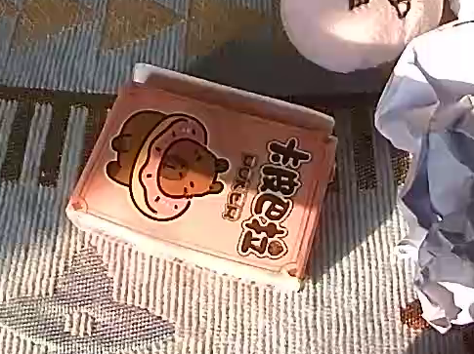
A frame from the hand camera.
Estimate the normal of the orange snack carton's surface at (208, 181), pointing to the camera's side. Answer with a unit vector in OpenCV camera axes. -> [0.05, -0.32, -0.94]
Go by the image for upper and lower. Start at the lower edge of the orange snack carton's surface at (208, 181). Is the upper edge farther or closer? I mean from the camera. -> Farther
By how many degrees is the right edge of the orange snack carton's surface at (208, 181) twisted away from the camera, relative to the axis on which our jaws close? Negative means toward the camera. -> 2
